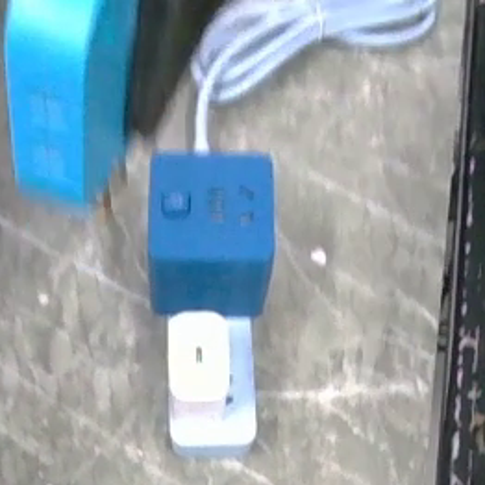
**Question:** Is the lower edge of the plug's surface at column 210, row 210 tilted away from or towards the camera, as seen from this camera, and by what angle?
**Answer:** 32 deg towards

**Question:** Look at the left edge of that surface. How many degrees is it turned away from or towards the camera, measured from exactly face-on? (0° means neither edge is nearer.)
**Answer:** 2 deg towards

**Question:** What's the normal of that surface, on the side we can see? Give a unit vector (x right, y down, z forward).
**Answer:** (0.07, -0.50, -0.86)

